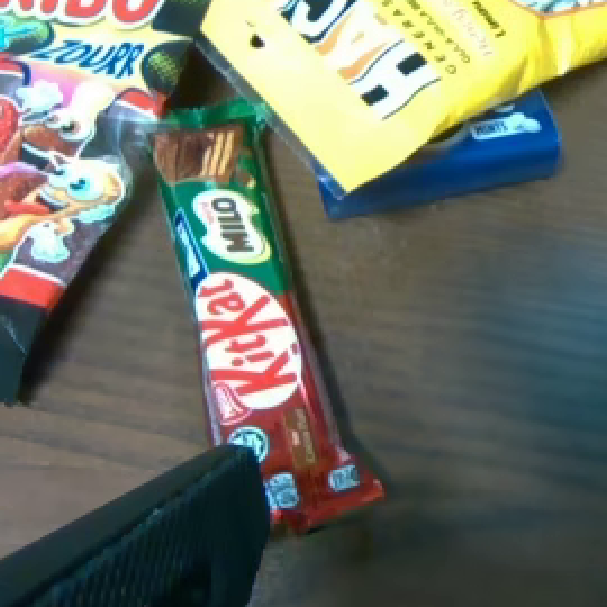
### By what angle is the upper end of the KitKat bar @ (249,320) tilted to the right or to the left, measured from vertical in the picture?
To the left by 16°

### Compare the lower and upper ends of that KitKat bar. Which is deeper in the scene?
The upper end

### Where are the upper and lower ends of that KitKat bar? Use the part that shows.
(188,110) and (311,528)

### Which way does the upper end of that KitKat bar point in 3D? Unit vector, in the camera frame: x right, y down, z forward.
[-0.28, -0.84, 0.47]

